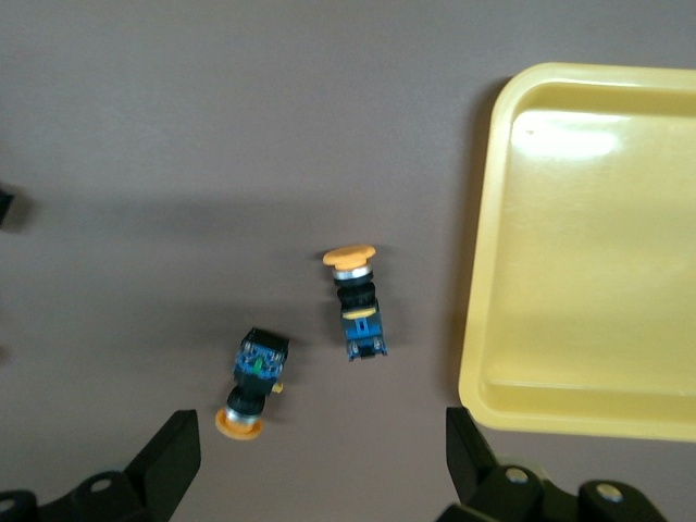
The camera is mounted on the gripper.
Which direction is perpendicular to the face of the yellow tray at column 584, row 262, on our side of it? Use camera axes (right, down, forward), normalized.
[-0.03, 0.21, -0.98]

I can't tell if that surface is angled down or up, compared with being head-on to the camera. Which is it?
Down

